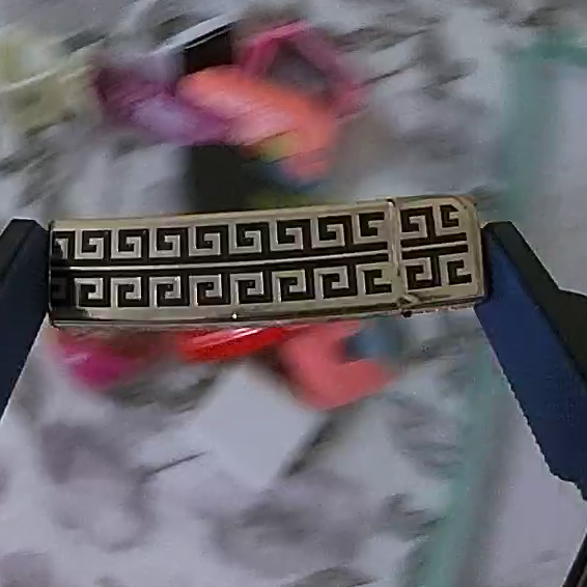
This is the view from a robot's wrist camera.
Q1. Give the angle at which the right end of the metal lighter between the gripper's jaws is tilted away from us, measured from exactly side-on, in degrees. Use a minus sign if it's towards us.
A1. -4

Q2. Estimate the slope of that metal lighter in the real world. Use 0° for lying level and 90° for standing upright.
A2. 10°

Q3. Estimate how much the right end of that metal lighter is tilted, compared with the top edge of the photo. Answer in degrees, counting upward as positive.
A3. 5

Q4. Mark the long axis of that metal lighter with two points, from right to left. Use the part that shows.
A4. x=488, y=243 and x=48, y=278

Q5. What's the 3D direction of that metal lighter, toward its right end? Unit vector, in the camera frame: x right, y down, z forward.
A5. [1.00, -0.08, -0.03]

